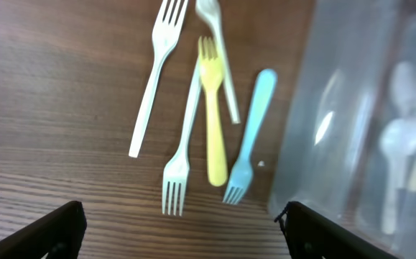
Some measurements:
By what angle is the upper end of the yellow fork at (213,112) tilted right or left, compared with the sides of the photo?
4 deg left
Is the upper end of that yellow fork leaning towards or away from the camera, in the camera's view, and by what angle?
1 deg towards the camera
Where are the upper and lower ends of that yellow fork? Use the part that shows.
(208,36) and (218,186)
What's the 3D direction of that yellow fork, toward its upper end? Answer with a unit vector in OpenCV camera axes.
x=-0.07, y=-0.99, z=-0.09
